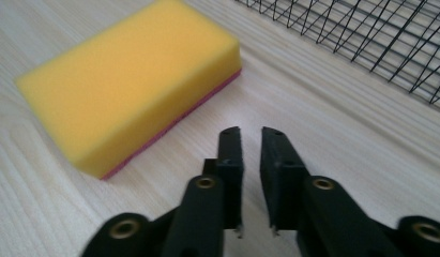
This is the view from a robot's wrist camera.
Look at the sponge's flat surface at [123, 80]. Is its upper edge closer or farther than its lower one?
farther
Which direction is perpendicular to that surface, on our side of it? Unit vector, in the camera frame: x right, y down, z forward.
[-0.06, -0.45, -0.89]
